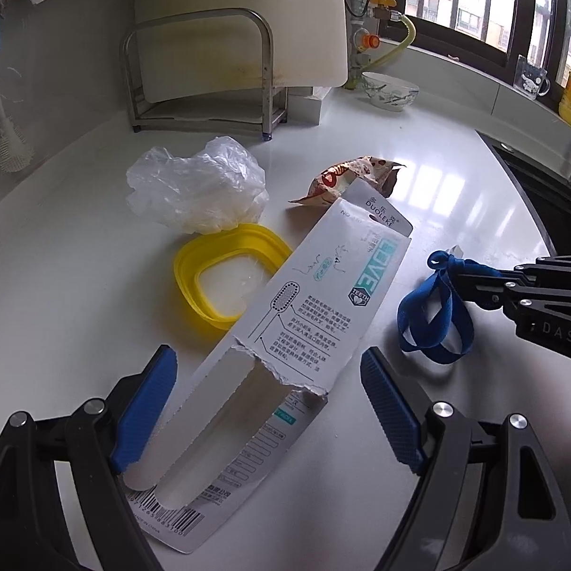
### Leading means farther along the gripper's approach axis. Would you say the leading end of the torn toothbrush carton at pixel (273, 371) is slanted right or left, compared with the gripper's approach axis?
Right.

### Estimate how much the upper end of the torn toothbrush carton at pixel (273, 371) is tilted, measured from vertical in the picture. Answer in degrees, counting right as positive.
36

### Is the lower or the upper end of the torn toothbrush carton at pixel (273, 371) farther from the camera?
Upper.

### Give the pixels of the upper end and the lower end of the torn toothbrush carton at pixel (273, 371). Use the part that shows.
(387, 194) and (144, 530)

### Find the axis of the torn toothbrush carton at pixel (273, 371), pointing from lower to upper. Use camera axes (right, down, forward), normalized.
[0.55, -0.73, 0.40]

